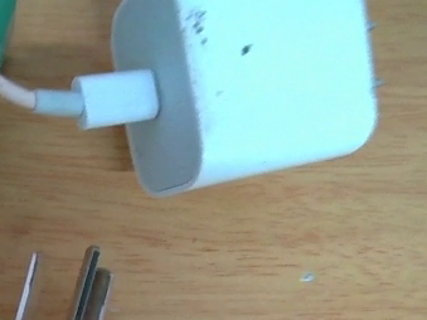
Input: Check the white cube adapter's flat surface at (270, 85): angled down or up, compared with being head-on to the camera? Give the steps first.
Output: Normal (right, down, forward): (0.54, -0.17, -0.82)
Result: up
